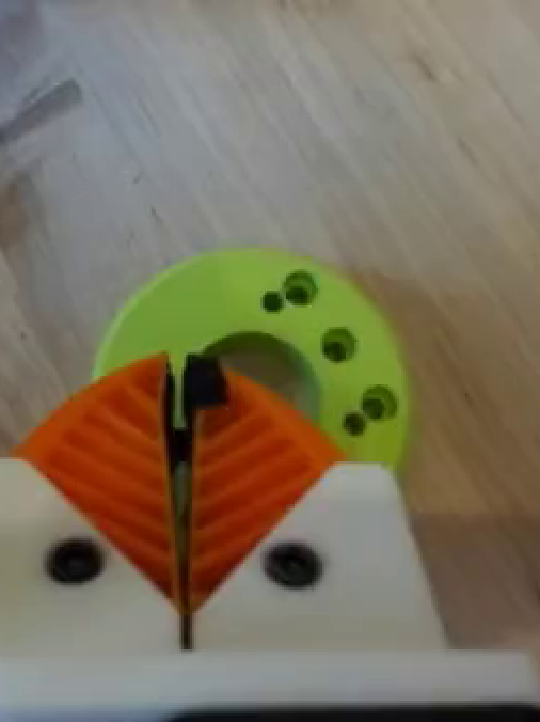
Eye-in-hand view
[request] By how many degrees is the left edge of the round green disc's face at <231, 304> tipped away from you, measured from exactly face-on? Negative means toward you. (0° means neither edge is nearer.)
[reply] -4
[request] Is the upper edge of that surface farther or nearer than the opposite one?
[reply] Farther.
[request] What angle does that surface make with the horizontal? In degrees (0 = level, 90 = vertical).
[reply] 2 degrees.
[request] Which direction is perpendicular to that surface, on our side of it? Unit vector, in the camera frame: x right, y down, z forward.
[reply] x=0.11, y=-0.26, z=-0.96
